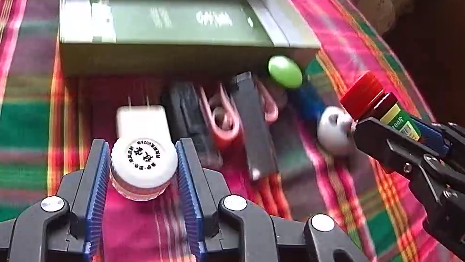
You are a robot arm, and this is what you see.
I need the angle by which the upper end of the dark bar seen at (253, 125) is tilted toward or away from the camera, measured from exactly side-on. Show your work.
Ends: upper (238, 74); lower (266, 177)
Axis, lower to upper (right, down, forward): [-0.24, -0.93, 0.27]
Result: away by 16 degrees
